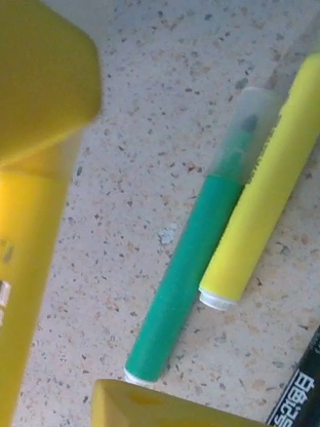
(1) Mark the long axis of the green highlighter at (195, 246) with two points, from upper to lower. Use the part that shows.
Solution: (263, 89) and (136, 385)
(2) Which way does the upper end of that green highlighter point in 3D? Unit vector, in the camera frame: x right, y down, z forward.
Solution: (0.34, -0.94, 0.00)
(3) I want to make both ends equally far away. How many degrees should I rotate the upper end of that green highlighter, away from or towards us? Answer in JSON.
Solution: {"turn": "away", "degrees": 3}
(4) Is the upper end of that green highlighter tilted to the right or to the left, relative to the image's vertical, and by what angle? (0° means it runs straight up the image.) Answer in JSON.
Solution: {"direction": "right", "degrees": 23}
